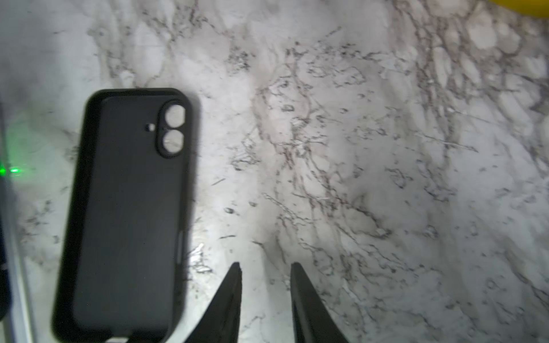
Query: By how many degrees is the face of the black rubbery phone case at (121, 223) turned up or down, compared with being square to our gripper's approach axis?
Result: up by 35°
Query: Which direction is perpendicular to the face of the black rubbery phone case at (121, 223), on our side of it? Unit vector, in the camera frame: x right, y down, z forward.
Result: x=0.02, y=-0.12, z=-0.99
